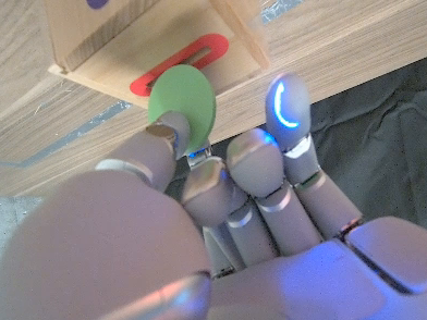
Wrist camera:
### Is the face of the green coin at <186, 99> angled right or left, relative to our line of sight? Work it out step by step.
Normal (right, down, forward): [-0.39, -0.07, -0.92]
Result: Left

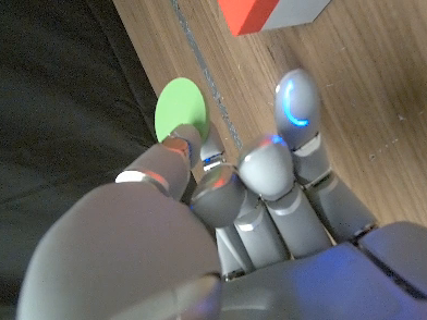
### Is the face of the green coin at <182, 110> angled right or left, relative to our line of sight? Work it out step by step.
Normal (right, down, forward): [-0.51, -0.01, -0.86]
Result: Left

